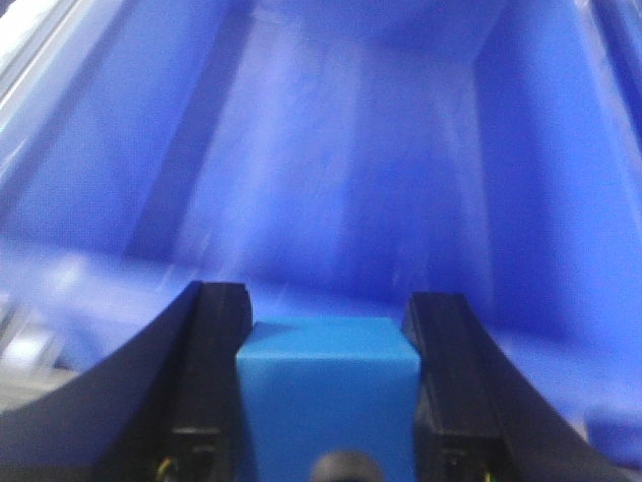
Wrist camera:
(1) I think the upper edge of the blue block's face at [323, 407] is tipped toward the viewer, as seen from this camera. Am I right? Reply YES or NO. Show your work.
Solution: Normal (right, down, forward): (0.04, 0.11, -0.99)
Result: YES
